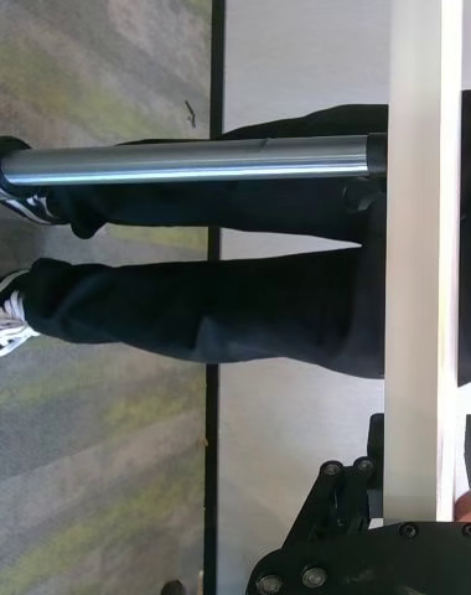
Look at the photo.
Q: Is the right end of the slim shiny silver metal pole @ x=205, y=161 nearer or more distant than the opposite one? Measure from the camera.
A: nearer
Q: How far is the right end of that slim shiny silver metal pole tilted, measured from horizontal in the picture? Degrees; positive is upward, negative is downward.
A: 2
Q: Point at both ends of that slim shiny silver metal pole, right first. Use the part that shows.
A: x=369, y=155 and x=1, y=169
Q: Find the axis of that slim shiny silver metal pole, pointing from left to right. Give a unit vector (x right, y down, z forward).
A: [0.88, 0.01, -0.47]
